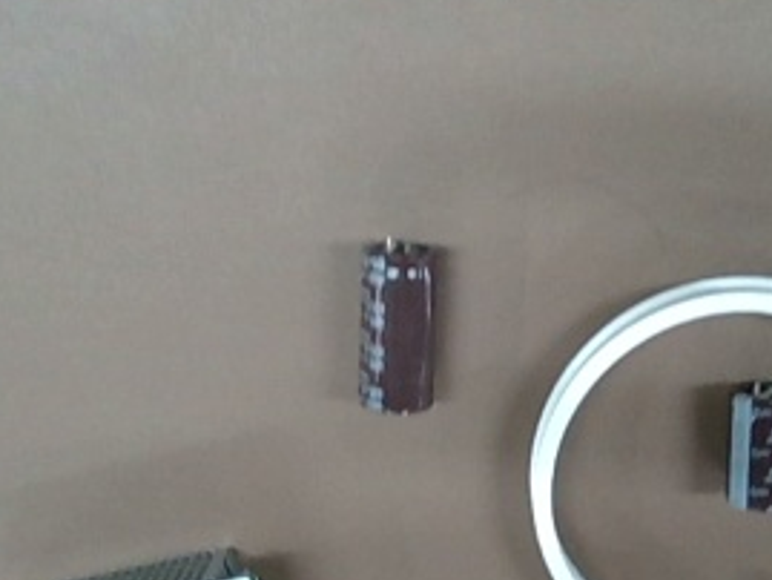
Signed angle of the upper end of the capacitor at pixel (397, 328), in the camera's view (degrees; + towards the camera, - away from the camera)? 10
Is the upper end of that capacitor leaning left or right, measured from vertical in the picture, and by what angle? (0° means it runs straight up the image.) right by 2 degrees
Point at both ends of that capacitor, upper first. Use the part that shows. (400, 240) and (394, 414)
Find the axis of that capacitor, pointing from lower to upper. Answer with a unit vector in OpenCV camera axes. [0.03, -0.99, -0.15]
